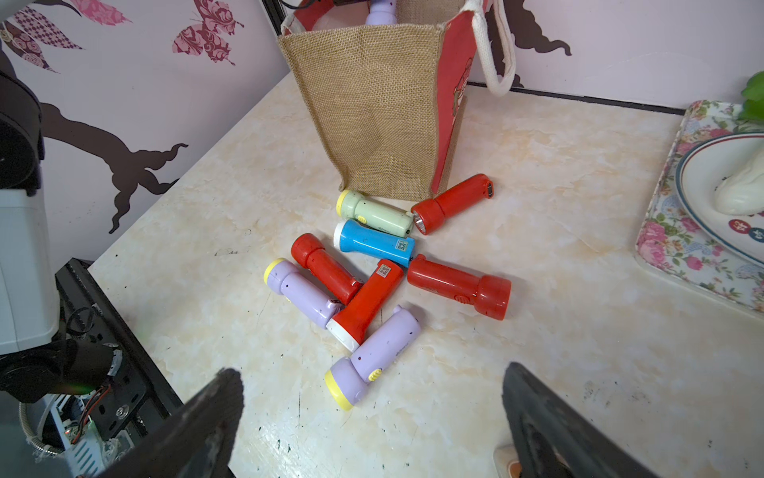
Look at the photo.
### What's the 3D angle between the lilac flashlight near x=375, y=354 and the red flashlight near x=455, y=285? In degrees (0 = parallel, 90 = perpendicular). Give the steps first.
Ends: right x=413, y=316; left x=332, y=396
Axis, left to right (right, down, forward): x=0.75, y=-0.60, z=0.28
Other ends: right x=508, y=303; left x=408, y=268
Other axis, left to right: x=0.86, y=0.26, z=-0.44
Result: 68 degrees

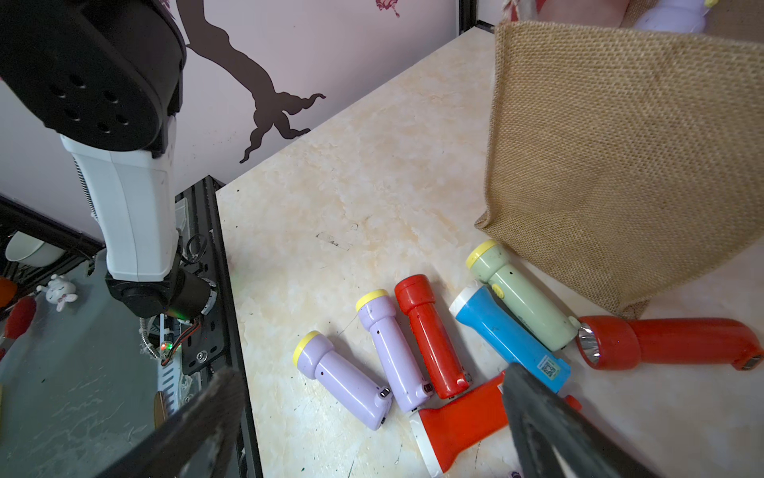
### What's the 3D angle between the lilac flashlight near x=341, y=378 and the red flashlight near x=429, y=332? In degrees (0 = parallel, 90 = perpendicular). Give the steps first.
Ends: right x=385, y=418; left x=300, y=340
Axis, left to right (right, down, forward): x=0.81, y=0.41, z=-0.42
Other ends: upper x=406, y=278; lower x=455, y=395
Other axis, lower to upper: x=-0.35, y=-0.80, z=0.49
Result: 36 degrees

